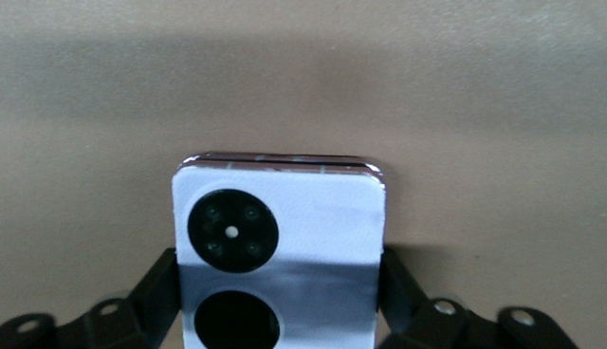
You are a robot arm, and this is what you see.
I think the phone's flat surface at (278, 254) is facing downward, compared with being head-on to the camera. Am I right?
Yes.
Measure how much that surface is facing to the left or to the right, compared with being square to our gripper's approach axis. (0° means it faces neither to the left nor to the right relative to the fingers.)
3° left.
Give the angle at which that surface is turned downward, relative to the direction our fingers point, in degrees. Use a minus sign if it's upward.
5
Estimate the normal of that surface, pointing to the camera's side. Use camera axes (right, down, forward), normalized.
x=-0.05, y=0.34, z=-0.94
